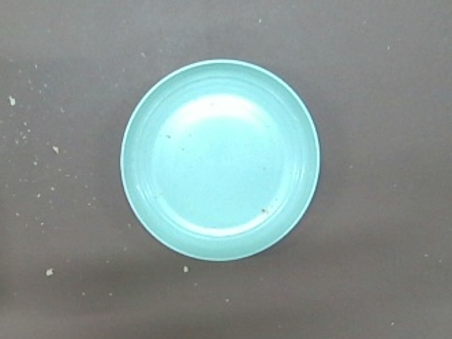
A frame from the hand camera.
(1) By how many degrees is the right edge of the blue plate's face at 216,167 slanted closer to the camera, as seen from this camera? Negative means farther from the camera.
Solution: -1
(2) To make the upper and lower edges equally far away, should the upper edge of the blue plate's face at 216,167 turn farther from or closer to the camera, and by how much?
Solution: Turn it farther from the camera by 5 degrees
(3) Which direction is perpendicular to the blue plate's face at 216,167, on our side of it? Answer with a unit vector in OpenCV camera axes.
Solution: [0.04, 0.09, -1.00]
